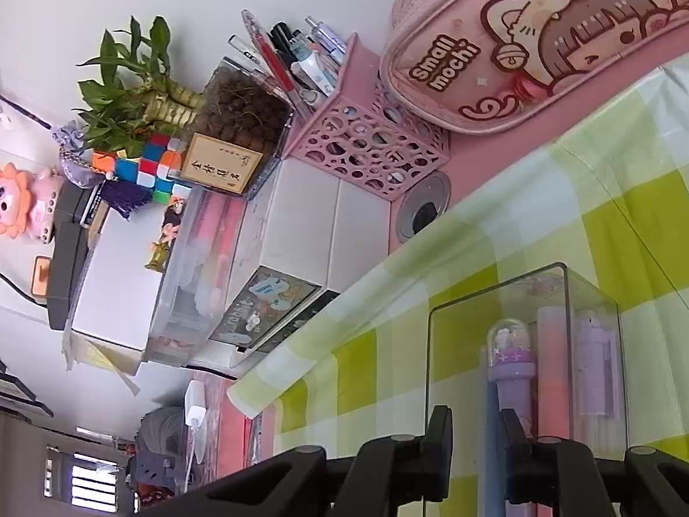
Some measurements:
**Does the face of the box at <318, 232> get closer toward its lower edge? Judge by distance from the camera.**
Yes

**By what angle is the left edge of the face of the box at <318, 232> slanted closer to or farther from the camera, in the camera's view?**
Closer to the camera by 31 deg

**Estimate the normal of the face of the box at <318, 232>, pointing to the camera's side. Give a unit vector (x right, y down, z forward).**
[0.51, -0.40, -0.76]

